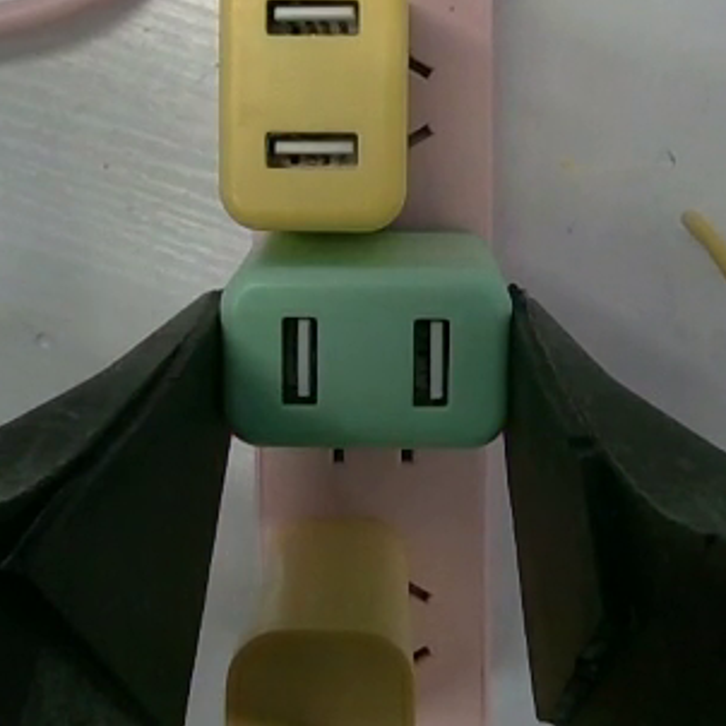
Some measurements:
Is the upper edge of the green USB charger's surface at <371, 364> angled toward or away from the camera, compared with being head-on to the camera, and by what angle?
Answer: toward the camera by 16 degrees
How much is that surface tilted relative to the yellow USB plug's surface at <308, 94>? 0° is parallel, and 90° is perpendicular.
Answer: 0 degrees
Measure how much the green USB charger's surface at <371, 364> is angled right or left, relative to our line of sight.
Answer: left by 2 degrees
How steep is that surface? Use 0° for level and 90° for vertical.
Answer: 3 degrees
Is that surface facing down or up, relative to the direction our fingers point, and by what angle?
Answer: up by 44 degrees
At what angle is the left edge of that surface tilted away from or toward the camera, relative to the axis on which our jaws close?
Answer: toward the camera by 1 degree
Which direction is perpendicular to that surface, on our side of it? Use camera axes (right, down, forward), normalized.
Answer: (-0.04, 0.27, -0.96)
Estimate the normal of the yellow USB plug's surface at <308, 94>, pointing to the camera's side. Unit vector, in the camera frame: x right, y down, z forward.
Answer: (-0.04, 0.27, -0.96)
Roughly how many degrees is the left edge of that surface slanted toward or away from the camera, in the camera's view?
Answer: away from the camera by 5 degrees
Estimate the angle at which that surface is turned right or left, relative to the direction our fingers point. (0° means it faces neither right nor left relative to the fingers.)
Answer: right by 1 degree
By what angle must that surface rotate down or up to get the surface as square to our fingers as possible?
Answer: turn it down by 44 degrees
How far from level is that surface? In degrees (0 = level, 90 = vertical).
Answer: 3 degrees
